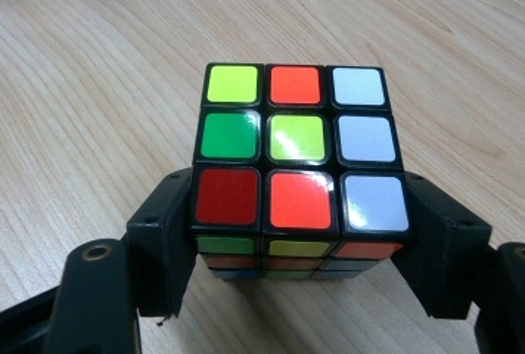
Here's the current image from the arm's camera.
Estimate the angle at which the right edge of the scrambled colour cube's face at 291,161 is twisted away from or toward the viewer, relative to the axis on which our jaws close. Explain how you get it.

Normal (right, down, forward): x=0.04, y=-0.42, z=-0.91
Line between the fingertips: x=1.00, y=0.01, z=0.02
Result: 1 degree away

